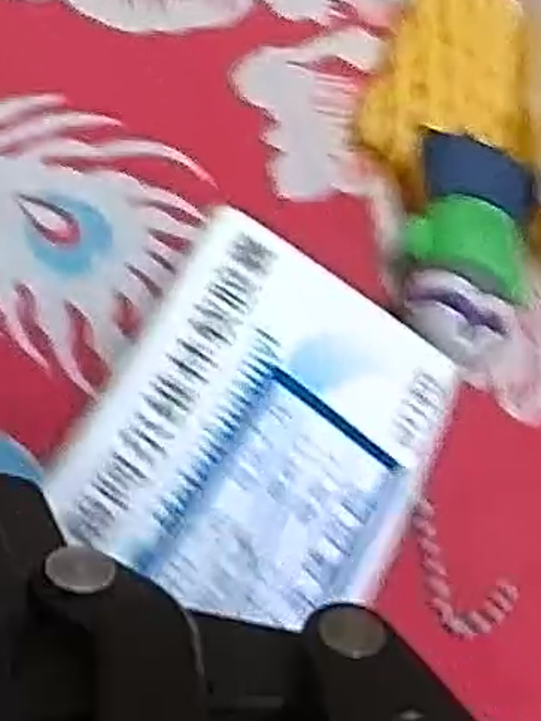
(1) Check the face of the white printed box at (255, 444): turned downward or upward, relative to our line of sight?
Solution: Upward
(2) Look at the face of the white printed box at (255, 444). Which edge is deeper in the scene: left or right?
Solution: The right edge
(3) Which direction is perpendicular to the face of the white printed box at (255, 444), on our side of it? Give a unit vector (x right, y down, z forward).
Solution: (0.45, -0.31, -0.84)
